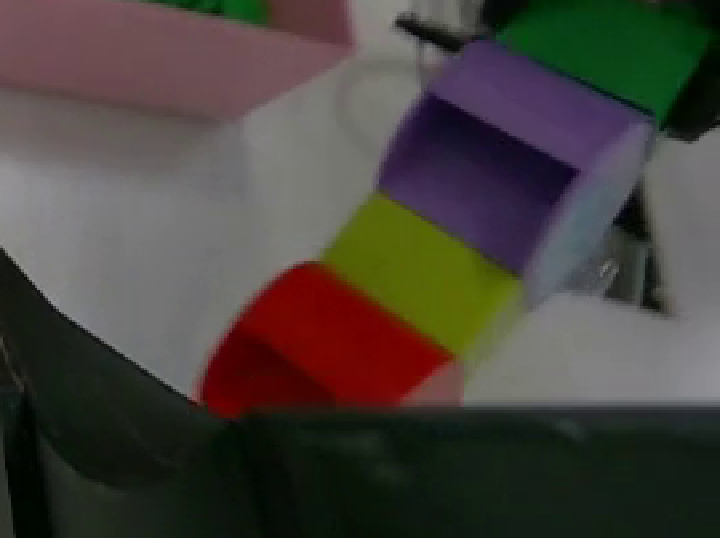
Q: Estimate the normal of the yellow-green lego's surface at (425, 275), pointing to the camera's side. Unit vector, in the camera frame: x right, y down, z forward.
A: (-0.13, -0.21, -0.97)
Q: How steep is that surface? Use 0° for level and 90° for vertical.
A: 50 degrees
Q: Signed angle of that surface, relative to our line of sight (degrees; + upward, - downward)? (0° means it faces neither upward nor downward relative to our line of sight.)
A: 12
